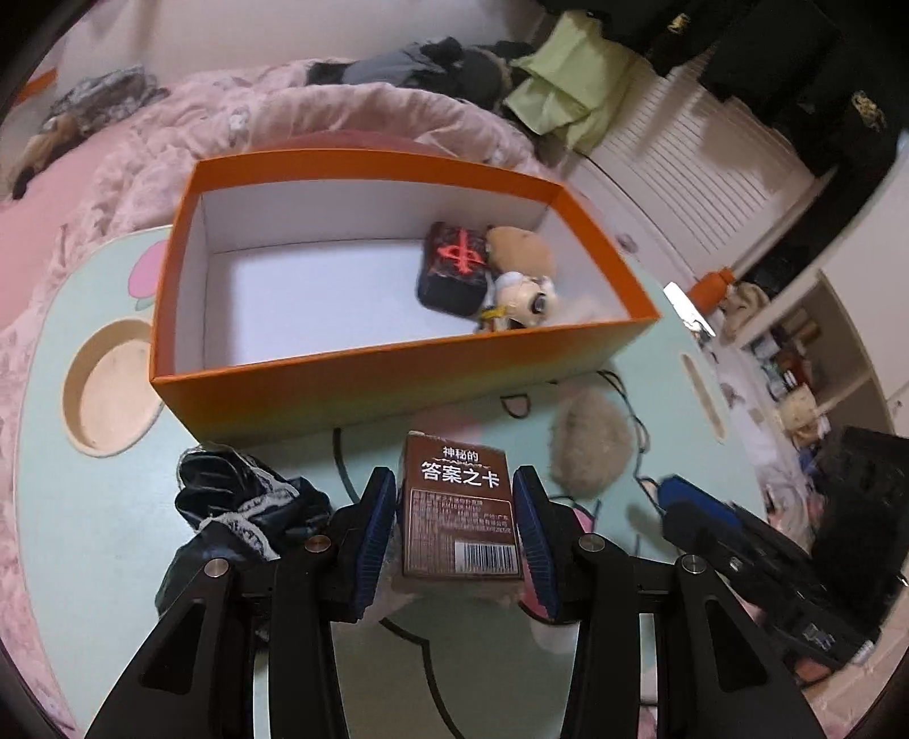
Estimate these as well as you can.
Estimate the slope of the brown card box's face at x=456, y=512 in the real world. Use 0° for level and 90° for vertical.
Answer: 15 deg
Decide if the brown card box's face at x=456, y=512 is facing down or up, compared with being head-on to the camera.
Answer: up
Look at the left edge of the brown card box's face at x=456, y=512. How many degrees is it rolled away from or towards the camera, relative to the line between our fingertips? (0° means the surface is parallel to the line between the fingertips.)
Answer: towards the camera by 14 deg
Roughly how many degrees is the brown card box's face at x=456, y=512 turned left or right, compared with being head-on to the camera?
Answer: right by 17 deg
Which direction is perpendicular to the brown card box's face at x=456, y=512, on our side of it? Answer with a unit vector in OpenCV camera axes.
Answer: [0.26, -0.70, -0.66]
